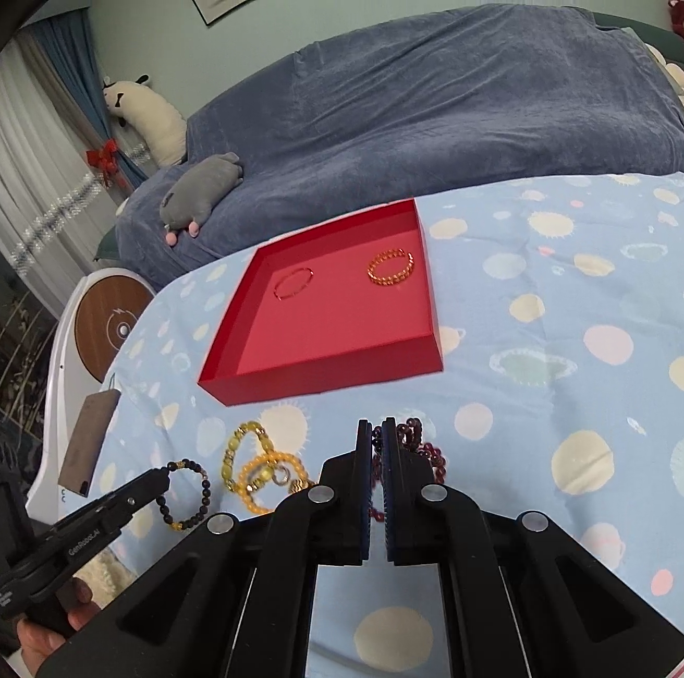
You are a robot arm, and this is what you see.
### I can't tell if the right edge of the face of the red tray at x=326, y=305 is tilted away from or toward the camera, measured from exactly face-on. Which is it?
Toward the camera.

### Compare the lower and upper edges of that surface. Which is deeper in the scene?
The upper edge.

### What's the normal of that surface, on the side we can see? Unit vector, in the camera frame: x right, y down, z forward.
x=-0.40, y=-0.62, z=-0.68

